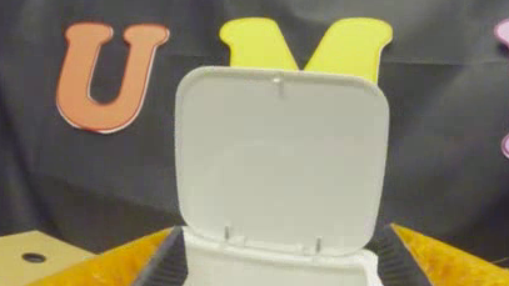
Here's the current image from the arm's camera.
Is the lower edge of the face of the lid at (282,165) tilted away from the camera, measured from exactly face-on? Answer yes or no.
yes

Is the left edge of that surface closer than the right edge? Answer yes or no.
no

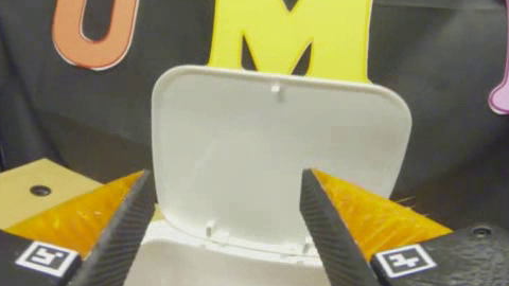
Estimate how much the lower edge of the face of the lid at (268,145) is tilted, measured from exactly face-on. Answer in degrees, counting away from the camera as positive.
25

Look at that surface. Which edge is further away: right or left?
left

